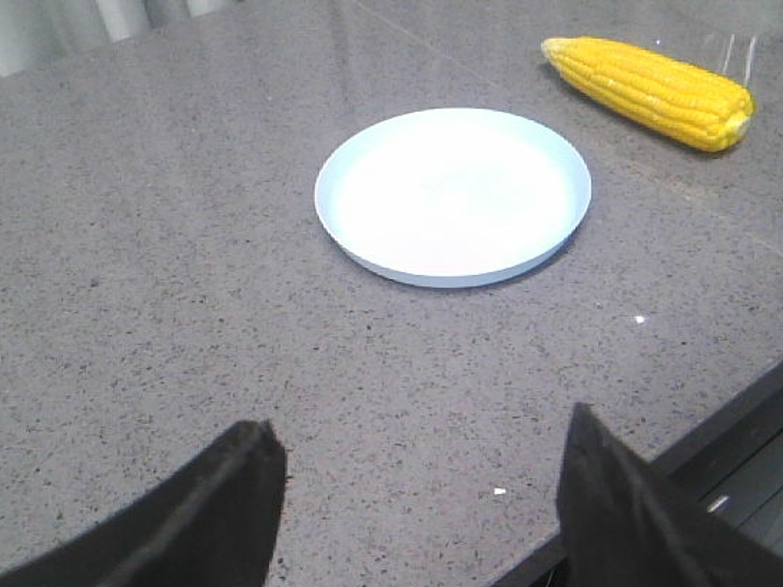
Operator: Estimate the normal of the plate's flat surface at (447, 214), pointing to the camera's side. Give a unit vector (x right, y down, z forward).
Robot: x=-0.07, y=-0.71, z=-0.70
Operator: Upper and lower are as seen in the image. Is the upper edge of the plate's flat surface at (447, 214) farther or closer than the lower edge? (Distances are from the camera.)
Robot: Farther.
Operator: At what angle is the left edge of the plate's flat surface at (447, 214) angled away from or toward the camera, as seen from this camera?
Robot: 2° away from the camera.
